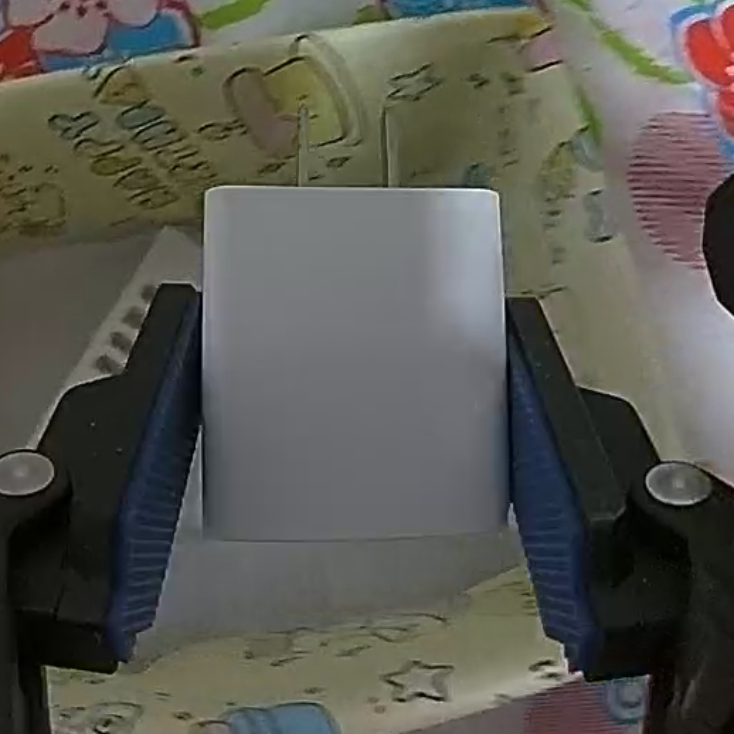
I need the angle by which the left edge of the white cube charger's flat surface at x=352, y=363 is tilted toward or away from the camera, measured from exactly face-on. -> toward by 2°
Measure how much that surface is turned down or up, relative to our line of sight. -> 0°
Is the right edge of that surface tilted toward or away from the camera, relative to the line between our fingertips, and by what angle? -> 0°
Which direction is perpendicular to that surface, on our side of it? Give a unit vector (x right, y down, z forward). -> x=0.05, y=0.00, z=-1.00
